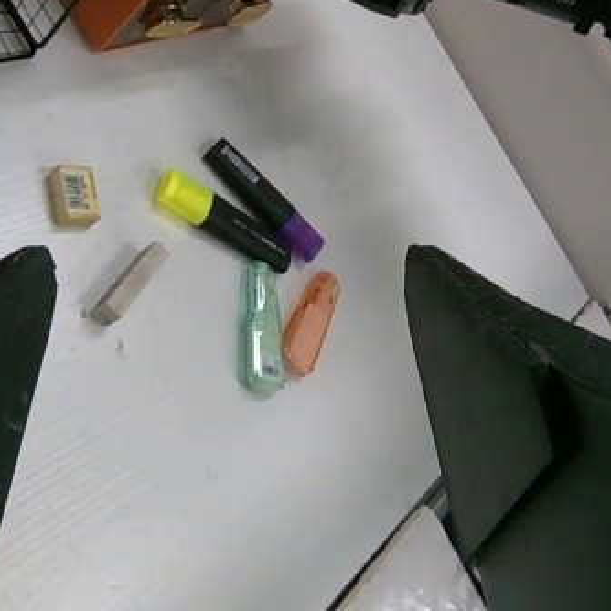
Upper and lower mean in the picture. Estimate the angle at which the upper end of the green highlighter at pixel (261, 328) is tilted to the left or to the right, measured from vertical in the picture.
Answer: 2 degrees left
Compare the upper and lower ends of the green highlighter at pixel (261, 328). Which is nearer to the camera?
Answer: Lower
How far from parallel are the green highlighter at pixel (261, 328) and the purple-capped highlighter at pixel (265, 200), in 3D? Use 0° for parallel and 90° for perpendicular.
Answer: 59 degrees
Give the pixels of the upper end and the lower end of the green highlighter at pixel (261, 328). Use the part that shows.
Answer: (259, 262) and (264, 396)
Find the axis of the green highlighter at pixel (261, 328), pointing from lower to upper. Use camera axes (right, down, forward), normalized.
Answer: (-0.06, -0.89, 0.45)
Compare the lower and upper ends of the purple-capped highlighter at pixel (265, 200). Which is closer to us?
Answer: Upper
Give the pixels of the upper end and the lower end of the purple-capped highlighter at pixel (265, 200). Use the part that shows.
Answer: (212, 147) and (318, 254)
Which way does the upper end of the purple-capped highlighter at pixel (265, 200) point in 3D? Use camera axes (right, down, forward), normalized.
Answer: (-0.69, -0.67, -0.28)
